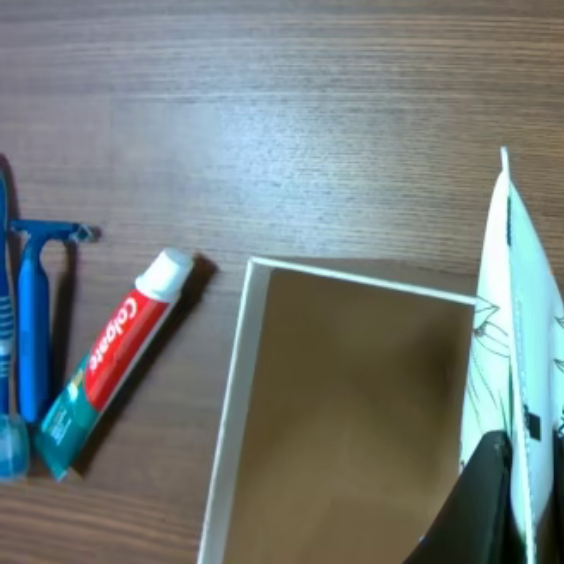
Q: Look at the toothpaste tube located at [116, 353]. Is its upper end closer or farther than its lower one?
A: closer
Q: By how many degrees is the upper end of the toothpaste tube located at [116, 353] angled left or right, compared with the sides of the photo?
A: 34° right
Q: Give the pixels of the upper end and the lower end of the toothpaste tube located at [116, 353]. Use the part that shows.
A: [184, 252] and [33, 473]
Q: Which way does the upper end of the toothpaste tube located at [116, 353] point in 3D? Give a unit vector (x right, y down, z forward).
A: [0.49, -0.76, -0.42]
